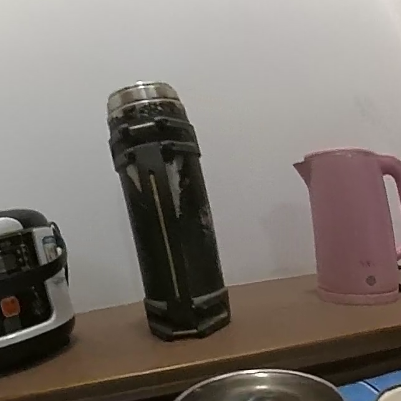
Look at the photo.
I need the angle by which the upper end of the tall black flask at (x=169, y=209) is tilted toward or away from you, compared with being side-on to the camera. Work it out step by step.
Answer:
Ends: upper (x=132, y=83); lower (x=197, y=338)
Axis, lower to upper (right, down, forward): [-0.21, -0.98, 0.07]
Result: away by 4°
